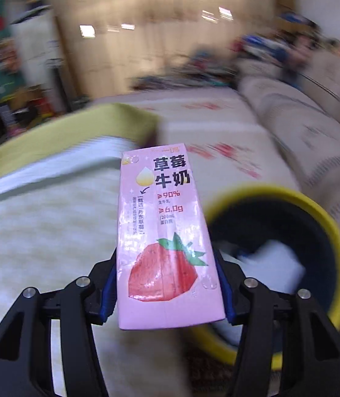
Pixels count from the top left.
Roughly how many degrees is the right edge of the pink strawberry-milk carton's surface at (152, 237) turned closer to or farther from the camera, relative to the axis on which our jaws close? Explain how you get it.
Normal (right, down, forward): (-0.08, -0.61, -0.79)
Line between the fingertips: (1.00, 0.00, 0.02)
Result: 5 degrees closer to the camera.
